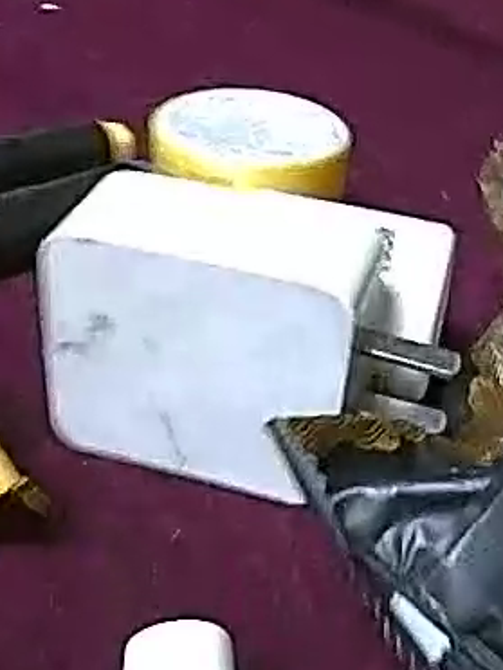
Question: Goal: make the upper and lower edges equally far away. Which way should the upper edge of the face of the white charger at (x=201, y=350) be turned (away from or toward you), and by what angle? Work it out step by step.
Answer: Normal (right, down, forward): (-0.30, 0.50, -0.81)
Result: Turn it away from me by 33 degrees.

